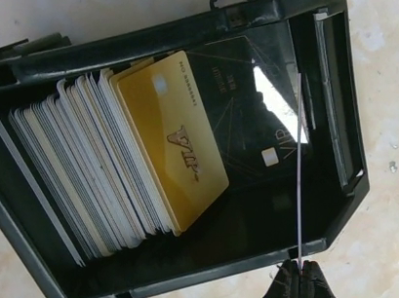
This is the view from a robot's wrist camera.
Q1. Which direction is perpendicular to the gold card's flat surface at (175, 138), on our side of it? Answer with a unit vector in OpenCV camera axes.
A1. [0.79, -0.02, -0.61]

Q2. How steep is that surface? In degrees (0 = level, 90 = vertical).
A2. 58°

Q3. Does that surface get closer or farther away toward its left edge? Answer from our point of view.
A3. closer

